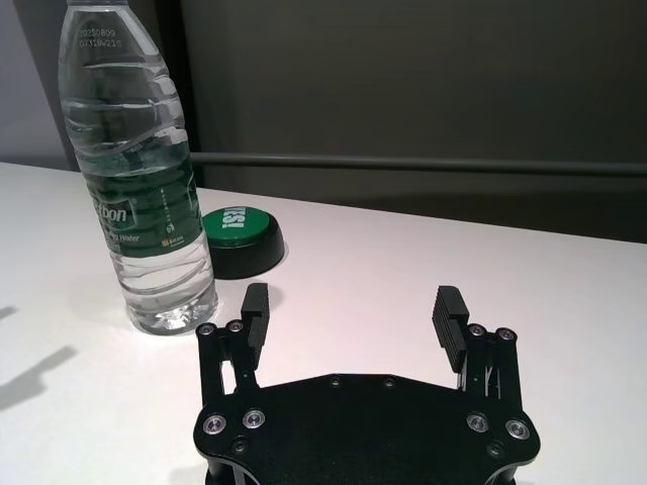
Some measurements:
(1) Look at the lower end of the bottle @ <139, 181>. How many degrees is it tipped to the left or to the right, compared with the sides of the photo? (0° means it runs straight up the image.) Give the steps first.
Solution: Ends: lower <176, 333>; upper <95, 0>
Result: 14° right
